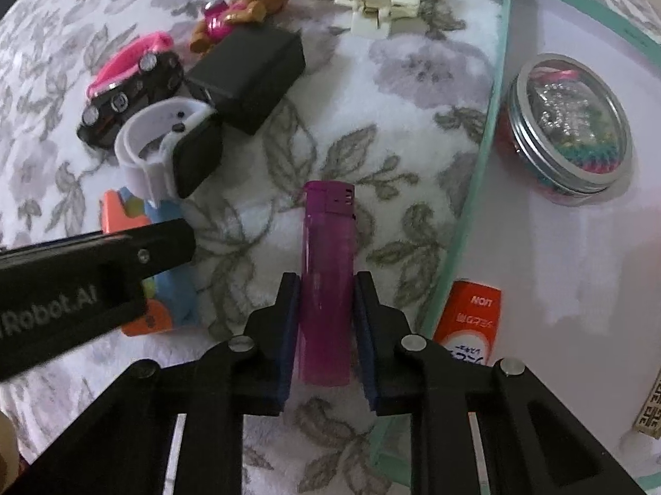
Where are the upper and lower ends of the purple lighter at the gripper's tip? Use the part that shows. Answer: (332, 180) and (322, 386)
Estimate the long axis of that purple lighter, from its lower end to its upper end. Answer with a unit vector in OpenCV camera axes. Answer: [0.05, -0.99, 0.13]
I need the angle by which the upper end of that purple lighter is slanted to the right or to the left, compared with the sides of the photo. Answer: 3° right.
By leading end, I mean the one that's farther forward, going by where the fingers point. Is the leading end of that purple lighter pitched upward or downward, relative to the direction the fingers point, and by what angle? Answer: 59° up.
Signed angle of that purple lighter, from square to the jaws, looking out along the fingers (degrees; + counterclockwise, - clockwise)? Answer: -3
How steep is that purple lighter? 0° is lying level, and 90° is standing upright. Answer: 1°.
